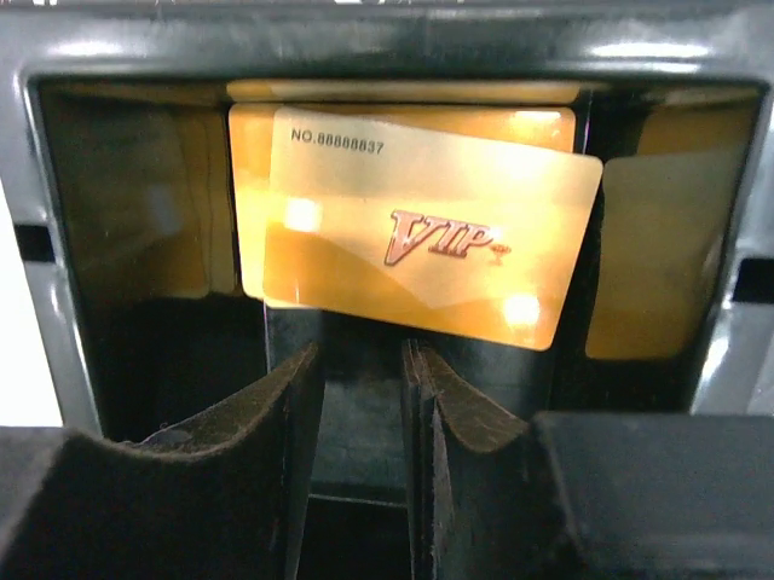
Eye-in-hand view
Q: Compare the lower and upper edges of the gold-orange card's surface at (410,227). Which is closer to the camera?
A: the upper edge
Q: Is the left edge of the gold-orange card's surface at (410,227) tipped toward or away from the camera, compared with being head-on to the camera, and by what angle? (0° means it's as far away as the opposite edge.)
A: 5° away from the camera
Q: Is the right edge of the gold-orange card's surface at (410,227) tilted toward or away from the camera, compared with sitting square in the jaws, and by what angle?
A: 9° toward the camera
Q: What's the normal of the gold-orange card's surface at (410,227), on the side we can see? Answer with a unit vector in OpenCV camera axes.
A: [-0.13, 0.32, -0.94]
